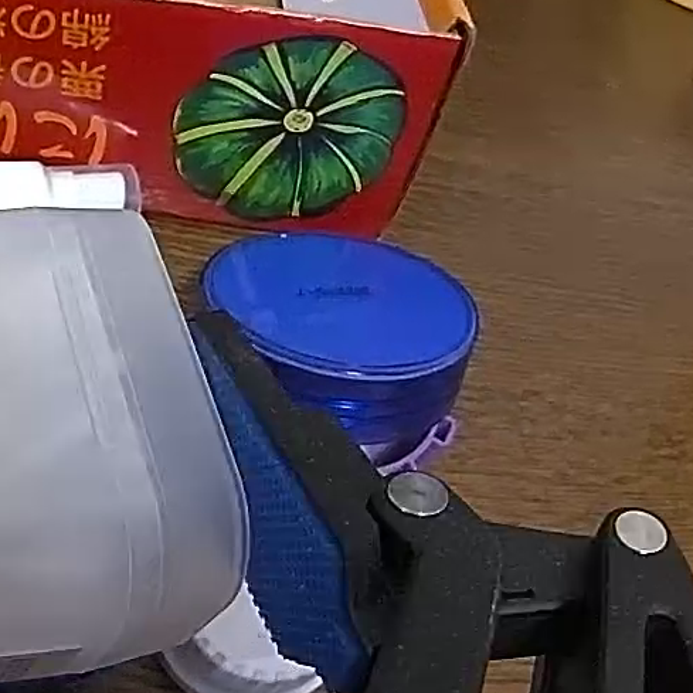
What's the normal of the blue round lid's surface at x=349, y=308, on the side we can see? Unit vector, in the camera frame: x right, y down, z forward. (0.21, -0.81, -0.54)
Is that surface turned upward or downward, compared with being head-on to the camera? Up
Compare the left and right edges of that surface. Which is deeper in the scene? Right
